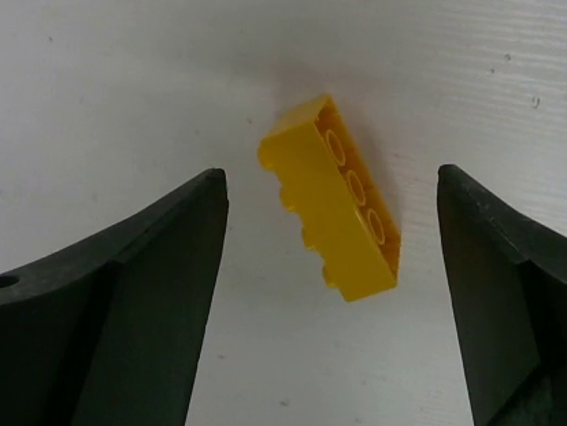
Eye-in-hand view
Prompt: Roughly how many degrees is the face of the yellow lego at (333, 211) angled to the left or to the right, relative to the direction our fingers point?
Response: Left by 10°.

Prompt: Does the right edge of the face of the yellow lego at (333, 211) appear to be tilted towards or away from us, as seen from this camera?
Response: Towards.

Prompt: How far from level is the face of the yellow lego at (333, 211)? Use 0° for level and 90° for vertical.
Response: 2°.

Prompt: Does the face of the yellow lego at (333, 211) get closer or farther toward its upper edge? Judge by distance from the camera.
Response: Closer.

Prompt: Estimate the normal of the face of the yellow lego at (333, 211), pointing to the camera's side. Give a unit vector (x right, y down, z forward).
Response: x=-0.25, y=0.48, z=-0.84

